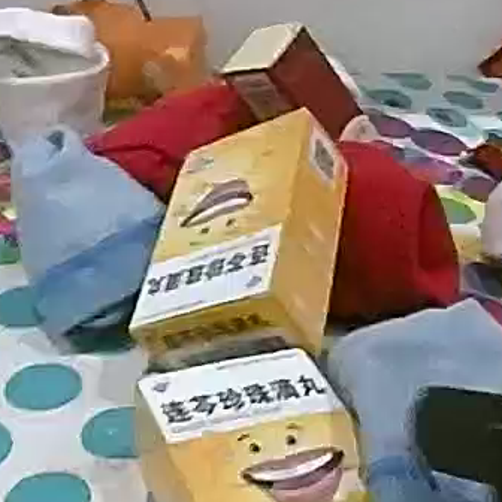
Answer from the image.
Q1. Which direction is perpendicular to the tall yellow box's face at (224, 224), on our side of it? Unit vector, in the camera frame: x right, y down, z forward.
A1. (-0.54, -0.66, -0.53)

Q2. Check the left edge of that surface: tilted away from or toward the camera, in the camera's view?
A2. away from the camera

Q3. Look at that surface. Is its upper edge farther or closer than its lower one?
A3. farther

